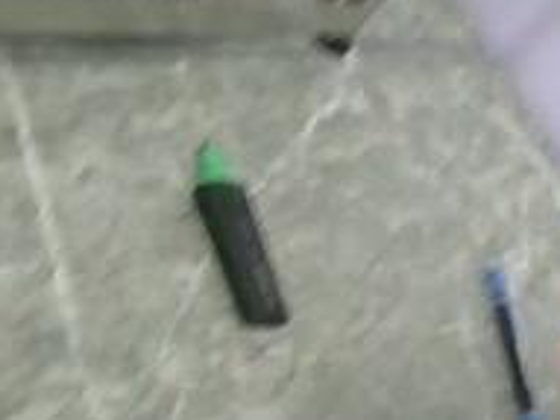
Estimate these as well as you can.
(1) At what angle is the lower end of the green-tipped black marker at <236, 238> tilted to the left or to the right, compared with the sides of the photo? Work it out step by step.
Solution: Ends: lower <271, 328>; upper <200, 144>
Result: to the right by 21°
